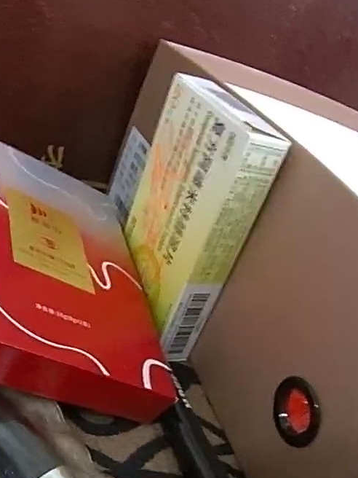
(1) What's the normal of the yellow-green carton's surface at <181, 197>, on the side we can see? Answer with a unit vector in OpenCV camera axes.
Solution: (-0.86, -0.05, -0.51)
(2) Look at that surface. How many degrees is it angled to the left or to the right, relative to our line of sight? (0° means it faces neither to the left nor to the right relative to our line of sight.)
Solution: Left by 59 degrees.
